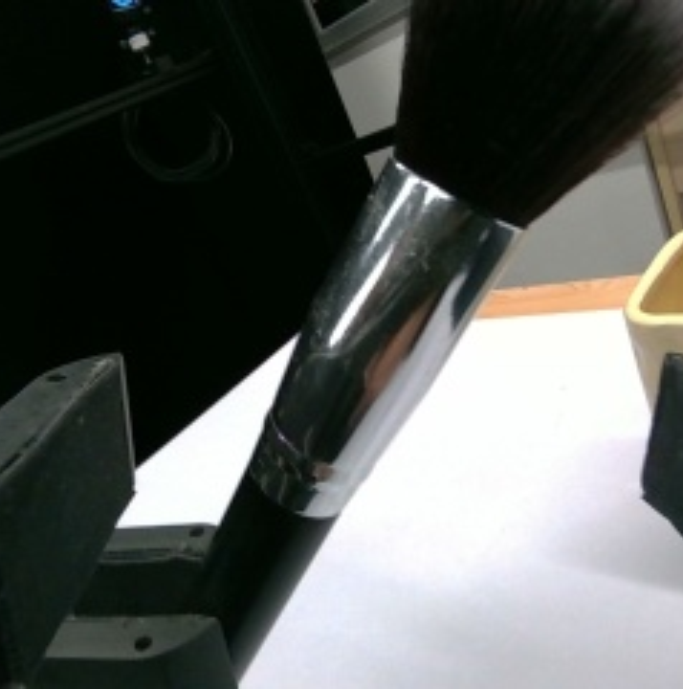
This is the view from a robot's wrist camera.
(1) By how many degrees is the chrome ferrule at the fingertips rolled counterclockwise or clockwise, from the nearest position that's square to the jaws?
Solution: 25 degrees clockwise.
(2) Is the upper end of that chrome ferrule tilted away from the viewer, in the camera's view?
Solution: No.
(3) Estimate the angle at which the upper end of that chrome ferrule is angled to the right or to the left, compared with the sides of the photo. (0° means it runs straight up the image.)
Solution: 28 degrees to the right.
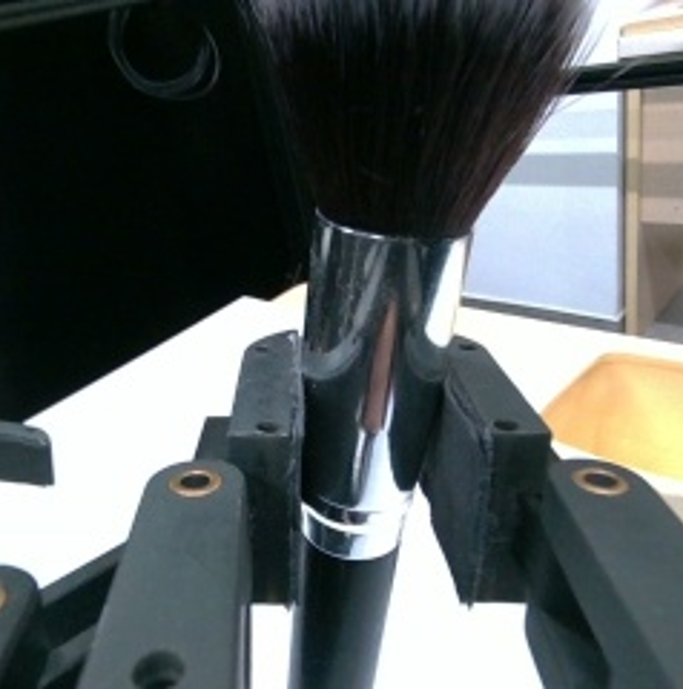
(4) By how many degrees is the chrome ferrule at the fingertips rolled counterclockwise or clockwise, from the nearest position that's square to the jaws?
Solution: 4 degrees clockwise.
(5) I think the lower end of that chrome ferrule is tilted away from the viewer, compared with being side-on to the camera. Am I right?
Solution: Yes.
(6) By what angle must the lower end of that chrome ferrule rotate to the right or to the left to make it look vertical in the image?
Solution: Turn it 8 degrees to the right.
